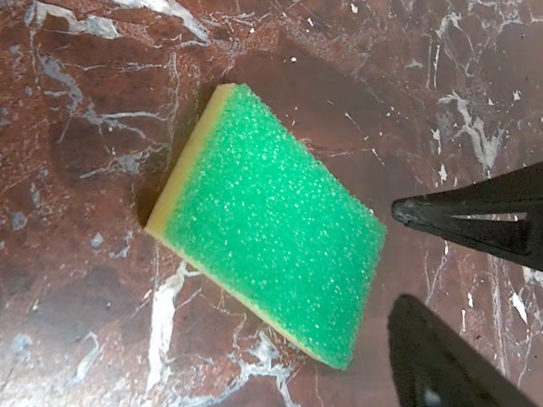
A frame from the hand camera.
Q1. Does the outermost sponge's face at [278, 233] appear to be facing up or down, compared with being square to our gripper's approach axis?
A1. up

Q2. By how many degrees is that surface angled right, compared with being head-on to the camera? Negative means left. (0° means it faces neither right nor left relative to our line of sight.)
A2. 43

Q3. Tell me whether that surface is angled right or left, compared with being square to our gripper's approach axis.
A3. right

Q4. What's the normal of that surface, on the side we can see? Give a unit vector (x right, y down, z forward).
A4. (0.66, 0.08, -0.74)

